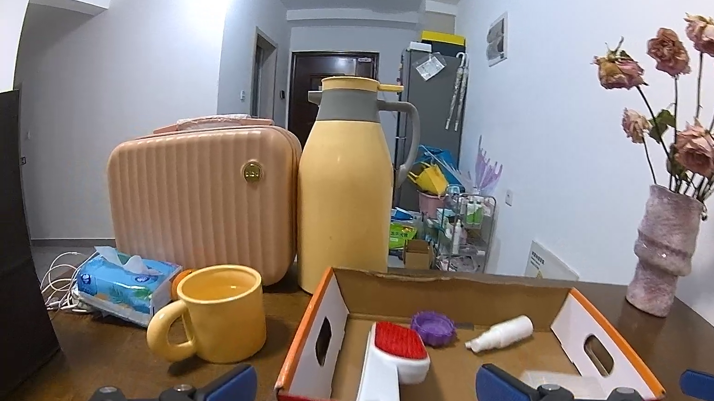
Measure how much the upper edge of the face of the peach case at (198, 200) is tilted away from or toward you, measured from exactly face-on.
12 degrees toward

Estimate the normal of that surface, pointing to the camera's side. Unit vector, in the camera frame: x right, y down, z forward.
(0.01, 0.19, -0.98)

